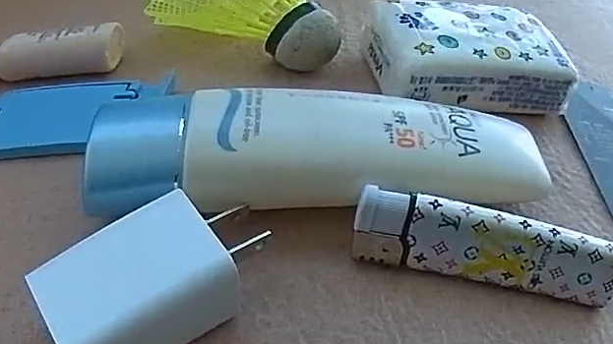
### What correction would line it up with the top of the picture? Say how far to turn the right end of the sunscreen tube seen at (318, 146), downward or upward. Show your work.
Ends: right (554, 171); left (83, 156)
Result: Turn it 2 deg upward.

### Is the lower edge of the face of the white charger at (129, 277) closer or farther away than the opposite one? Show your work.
Normal (right, down, forward): [0.09, -0.73, -0.67]
Result: Closer.

